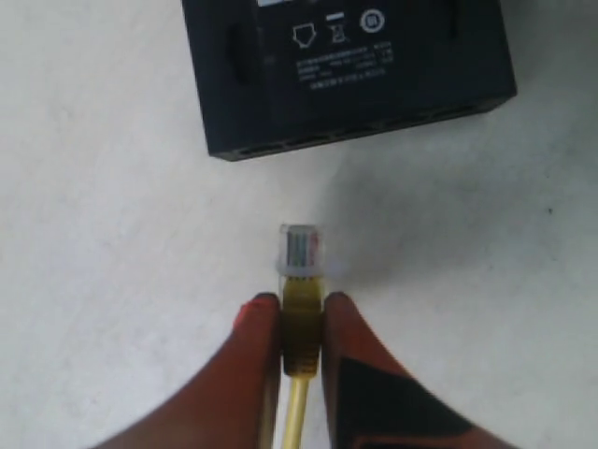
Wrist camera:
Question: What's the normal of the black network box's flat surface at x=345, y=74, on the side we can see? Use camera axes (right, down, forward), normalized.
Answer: [-0.10, 0.07, -0.99]

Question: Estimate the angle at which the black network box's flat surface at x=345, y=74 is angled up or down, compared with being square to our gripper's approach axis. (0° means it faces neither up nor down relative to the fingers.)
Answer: 19 deg up

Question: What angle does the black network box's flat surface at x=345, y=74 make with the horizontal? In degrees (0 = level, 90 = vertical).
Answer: 3 deg

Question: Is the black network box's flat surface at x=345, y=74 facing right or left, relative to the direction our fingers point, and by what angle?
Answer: 7 deg left

